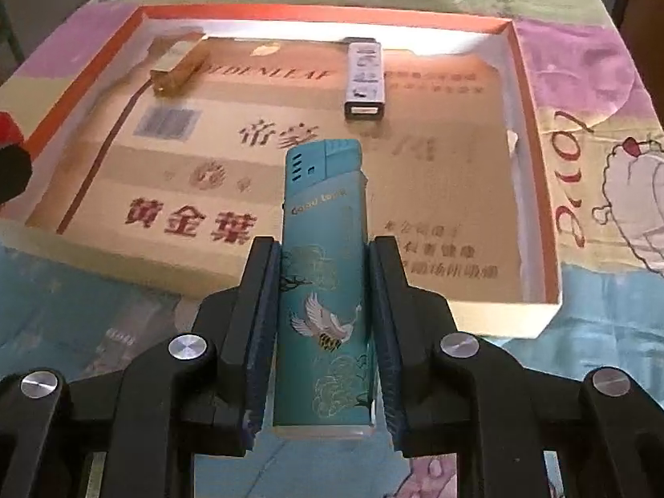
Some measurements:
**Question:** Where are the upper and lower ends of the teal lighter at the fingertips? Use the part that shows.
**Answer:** (324, 137) and (323, 429)

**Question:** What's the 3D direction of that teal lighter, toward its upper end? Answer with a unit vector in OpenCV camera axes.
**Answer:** (-0.01, -0.87, 0.49)

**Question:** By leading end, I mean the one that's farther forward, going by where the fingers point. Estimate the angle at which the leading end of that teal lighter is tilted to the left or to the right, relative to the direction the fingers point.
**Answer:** 0 degrees

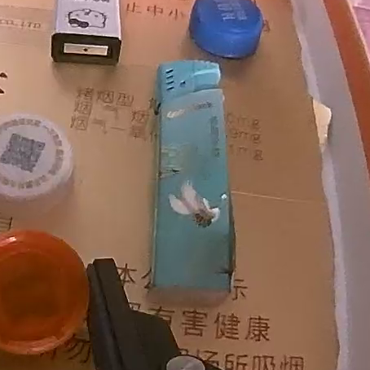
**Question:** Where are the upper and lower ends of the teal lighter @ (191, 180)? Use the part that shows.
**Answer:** (187, 60) and (189, 300)

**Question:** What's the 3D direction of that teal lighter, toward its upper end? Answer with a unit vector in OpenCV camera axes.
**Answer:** (0.00, -0.87, 0.49)

